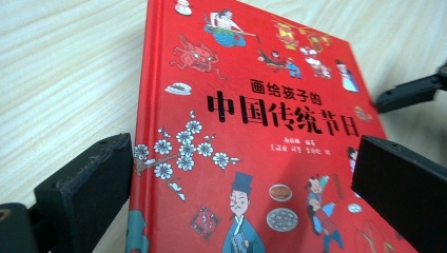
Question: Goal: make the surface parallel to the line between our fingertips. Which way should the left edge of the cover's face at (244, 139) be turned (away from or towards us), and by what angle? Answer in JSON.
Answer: {"turn": "away", "degrees": 21}

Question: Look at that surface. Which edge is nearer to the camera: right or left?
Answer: The left edge.

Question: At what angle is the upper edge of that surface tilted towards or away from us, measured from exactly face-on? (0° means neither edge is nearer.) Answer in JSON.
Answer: {"direction": "away", "degrees": 24}

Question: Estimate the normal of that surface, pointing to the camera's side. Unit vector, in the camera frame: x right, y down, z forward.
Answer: (0.36, -0.41, -0.84)

